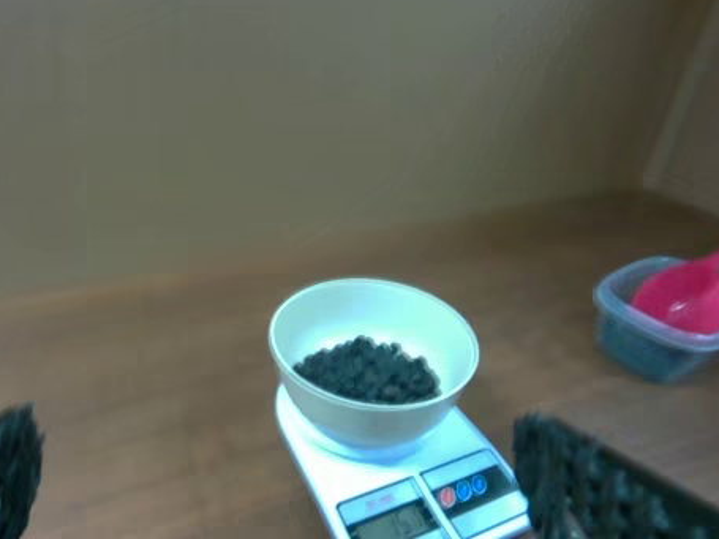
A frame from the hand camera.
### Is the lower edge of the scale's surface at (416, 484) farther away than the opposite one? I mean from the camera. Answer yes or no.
No

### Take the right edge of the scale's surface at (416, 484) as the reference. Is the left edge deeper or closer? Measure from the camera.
Closer

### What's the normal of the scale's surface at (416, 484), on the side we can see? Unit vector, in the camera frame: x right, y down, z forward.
[0.14, -0.80, -0.58]

